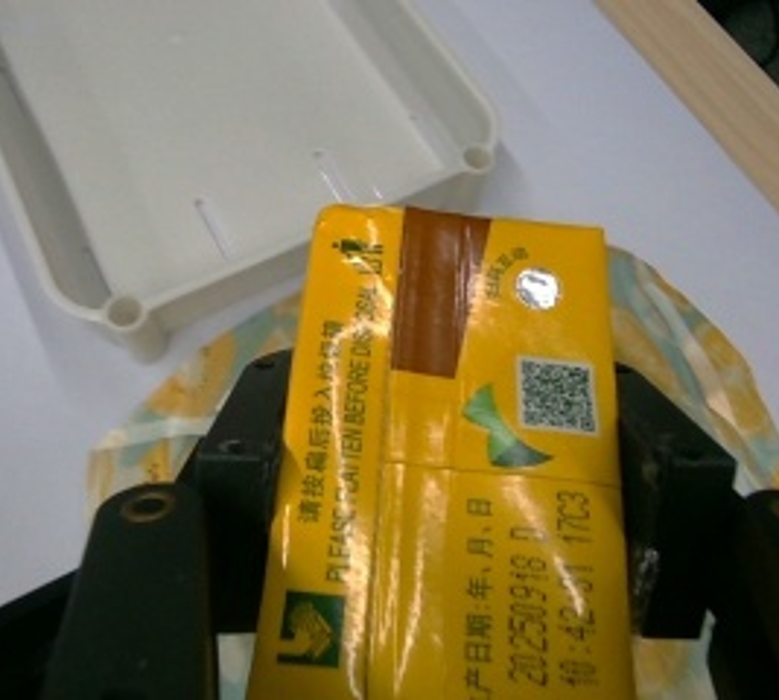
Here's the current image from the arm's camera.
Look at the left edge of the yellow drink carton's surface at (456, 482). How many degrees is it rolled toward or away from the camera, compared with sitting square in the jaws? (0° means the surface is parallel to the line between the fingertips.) 0 deg
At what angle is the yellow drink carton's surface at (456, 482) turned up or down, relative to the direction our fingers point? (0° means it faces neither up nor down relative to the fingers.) 42 deg up
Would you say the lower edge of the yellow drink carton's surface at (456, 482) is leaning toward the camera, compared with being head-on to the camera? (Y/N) Y
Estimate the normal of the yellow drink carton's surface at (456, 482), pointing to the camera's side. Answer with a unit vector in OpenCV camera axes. [0.03, -0.41, -0.91]
